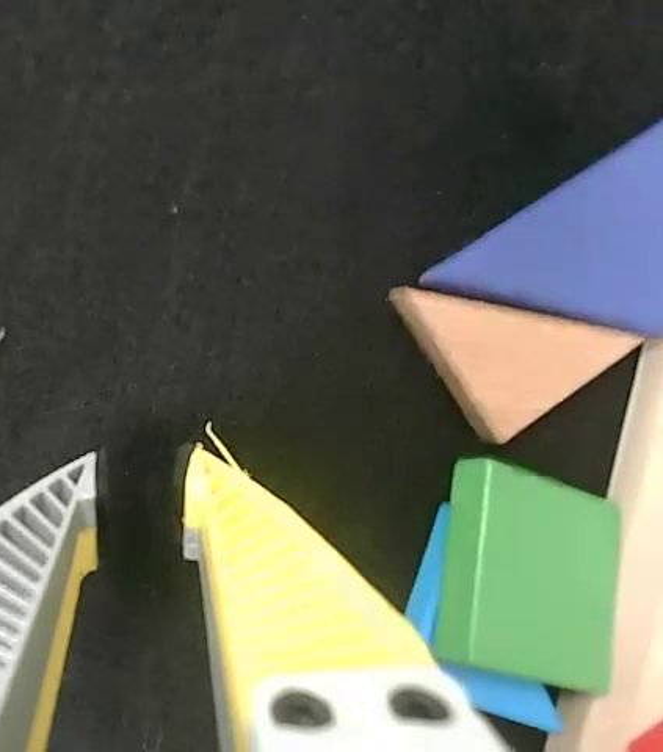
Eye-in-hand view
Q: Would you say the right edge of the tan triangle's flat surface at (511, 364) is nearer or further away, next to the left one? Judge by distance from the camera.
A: Further away
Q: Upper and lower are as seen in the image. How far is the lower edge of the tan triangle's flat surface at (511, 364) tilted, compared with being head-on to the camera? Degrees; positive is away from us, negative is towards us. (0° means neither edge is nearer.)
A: -1
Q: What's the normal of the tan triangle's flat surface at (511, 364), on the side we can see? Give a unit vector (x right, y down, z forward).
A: (0.29, 0.00, -0.96)
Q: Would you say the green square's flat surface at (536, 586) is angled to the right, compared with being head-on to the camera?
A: Yes
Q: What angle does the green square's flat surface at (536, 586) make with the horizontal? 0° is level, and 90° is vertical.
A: 14°
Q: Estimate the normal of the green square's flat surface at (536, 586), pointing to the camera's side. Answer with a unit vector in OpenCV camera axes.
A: (0.50, -0.11, -0.86)
